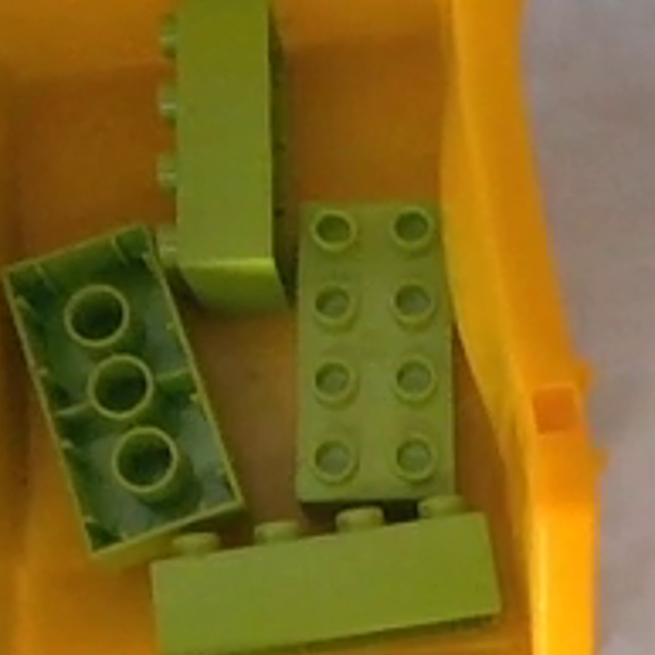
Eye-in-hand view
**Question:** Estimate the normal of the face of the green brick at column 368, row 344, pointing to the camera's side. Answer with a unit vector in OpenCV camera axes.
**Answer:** (-0.11, -0.31, -0.94)

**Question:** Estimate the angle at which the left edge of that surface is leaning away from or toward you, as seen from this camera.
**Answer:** Away by 5°.

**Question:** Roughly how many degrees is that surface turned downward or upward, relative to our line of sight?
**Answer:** Up by 18°.

